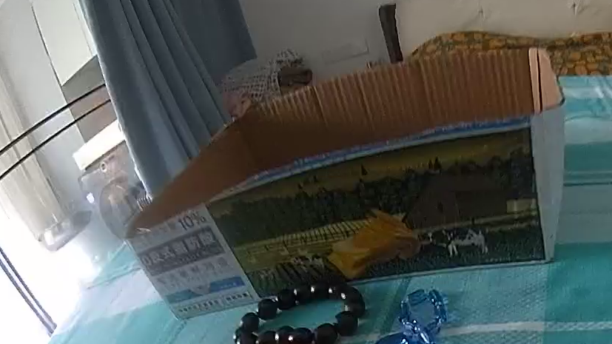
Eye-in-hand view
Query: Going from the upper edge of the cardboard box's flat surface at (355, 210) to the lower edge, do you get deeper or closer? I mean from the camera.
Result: deeper
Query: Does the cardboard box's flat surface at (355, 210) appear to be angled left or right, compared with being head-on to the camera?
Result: left
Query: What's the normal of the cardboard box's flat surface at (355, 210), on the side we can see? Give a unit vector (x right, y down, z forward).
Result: (-0.33, 0.43, -0.84)
